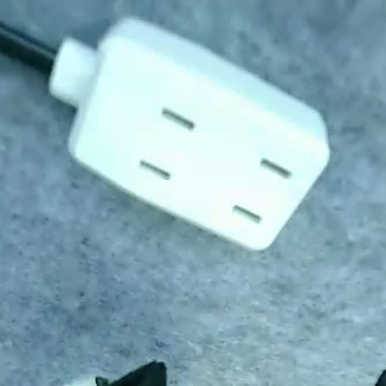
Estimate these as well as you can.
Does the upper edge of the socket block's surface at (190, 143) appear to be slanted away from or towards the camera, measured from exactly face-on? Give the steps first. Normal (right, down, forward): [-0.12, 0.54, -0.83]
Result: Towards
